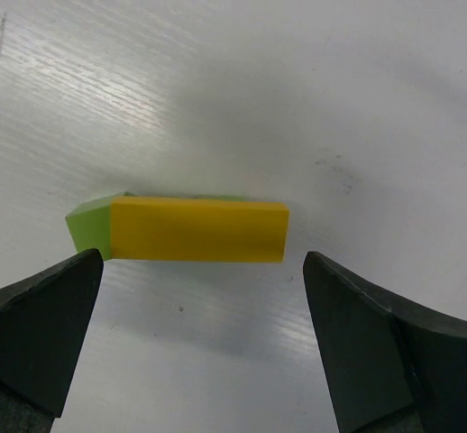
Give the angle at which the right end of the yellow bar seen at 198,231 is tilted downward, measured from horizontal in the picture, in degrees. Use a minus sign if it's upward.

3

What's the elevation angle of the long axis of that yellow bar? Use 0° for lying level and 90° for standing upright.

0 deg.

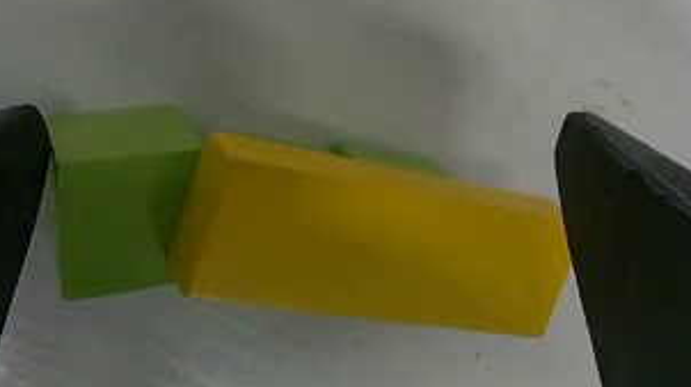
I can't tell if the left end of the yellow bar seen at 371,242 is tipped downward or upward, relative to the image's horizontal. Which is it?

Up.

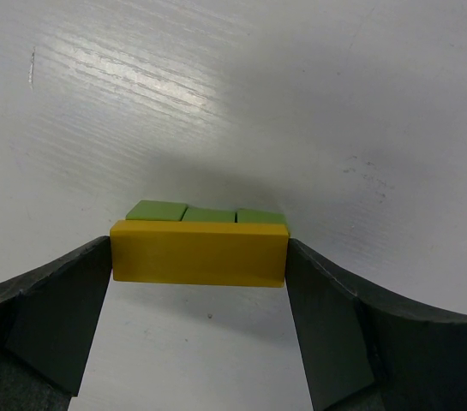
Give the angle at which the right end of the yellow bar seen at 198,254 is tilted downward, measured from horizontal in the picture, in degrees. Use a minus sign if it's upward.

5

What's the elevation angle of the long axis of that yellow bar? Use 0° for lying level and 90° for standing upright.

2 deg.

